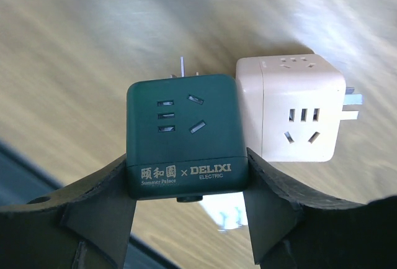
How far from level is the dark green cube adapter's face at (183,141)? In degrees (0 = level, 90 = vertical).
42°
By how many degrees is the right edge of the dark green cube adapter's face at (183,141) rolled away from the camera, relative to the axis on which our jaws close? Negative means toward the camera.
0
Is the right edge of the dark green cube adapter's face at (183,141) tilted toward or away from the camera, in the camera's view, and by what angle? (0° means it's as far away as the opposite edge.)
4° toward
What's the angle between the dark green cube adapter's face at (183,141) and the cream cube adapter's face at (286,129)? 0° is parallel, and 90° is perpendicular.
36°
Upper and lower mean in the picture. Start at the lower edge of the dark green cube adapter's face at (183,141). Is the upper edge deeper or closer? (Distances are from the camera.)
deeper
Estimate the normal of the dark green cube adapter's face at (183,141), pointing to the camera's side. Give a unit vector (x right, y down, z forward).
x=-0.01, y=-0.18, z=-0.98
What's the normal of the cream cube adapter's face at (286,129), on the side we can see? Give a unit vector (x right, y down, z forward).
x=-0.09, y=0.43, z=-0.90
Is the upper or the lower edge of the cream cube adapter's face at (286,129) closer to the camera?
upper
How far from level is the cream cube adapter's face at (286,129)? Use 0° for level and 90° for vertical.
7°
